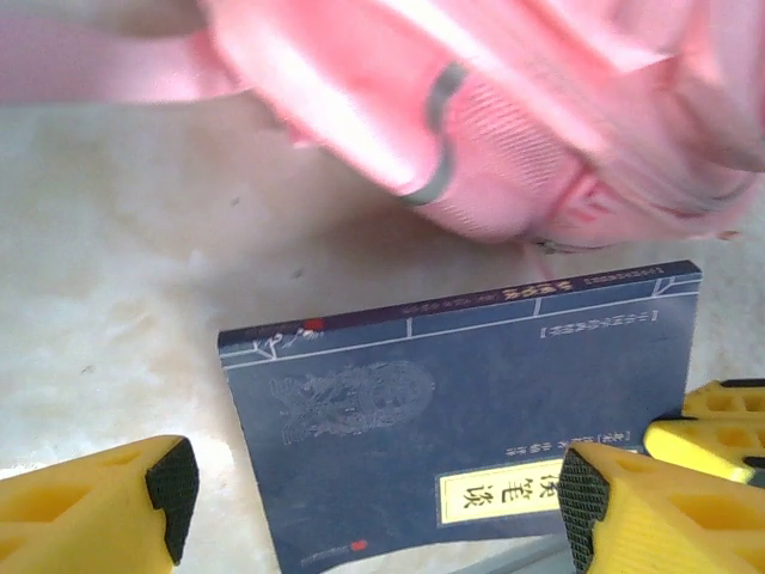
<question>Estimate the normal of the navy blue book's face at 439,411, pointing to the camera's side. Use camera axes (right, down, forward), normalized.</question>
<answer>(0.16, 0.41, -0.90)</answer>
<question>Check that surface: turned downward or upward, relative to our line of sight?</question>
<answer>Down.</answer>
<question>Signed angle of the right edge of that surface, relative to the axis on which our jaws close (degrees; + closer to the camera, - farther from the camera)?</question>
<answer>-8</answer>
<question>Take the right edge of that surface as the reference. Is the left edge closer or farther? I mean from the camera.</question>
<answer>Closer.</answer>
